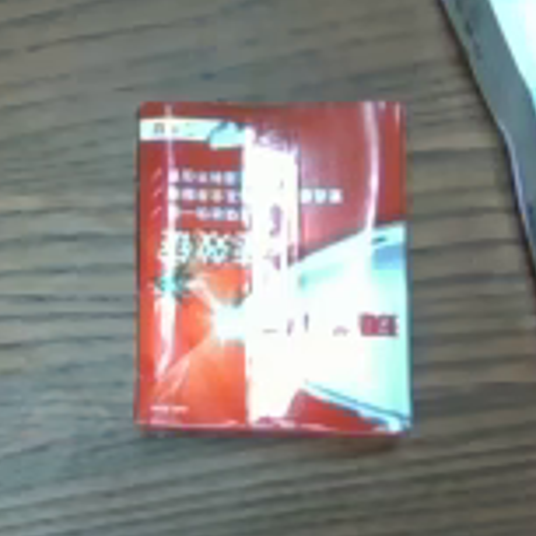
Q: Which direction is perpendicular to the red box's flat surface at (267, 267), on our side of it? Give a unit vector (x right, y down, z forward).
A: x=0.06, y=-0.14, z=-0.99
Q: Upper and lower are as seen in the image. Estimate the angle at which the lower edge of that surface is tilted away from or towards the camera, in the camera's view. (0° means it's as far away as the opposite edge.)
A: Towards the camera by 8 degrees
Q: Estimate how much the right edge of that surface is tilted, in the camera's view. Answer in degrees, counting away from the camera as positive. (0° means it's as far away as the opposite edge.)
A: 3
